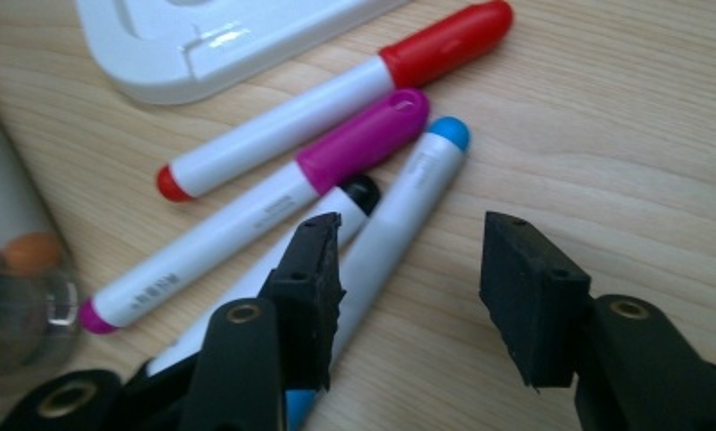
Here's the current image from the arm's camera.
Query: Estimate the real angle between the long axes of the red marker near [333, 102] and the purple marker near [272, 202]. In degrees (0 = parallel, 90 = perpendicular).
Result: 8°
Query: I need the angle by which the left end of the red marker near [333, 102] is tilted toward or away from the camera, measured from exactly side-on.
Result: 3° away from the camera
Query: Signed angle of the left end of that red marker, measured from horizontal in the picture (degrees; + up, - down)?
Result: -27
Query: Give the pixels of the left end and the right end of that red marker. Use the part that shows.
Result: [161, 192] and [511, 11]
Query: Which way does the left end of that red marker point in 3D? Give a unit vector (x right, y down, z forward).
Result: x=-0.89, y=0.44, z=0.11
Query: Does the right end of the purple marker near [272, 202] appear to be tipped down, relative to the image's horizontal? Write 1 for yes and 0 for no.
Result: 0
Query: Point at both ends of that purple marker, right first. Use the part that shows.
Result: [427, 100] and [84, 325]
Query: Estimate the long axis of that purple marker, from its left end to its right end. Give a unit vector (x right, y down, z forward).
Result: x=0.84, y=-0.55, z=-0.06
